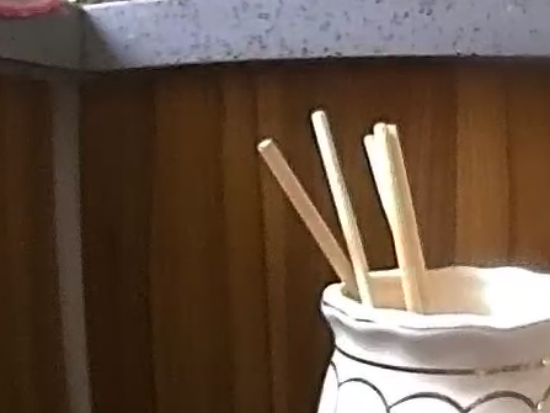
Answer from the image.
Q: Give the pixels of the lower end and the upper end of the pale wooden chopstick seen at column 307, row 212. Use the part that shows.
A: column 352, row 283 and column 262, row 140
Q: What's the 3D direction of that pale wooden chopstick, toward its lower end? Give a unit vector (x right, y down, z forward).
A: x=0.53, y=0.84, z=0.06
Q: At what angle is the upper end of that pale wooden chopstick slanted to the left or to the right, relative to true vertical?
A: to the left by 32 deg
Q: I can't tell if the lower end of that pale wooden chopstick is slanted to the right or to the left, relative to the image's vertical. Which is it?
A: to the right
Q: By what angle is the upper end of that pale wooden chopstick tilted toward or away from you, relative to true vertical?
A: toward me by 1 deg
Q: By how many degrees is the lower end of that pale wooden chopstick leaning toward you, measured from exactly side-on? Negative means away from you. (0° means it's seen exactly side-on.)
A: -5
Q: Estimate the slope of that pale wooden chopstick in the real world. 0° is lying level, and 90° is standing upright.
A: 58 deg
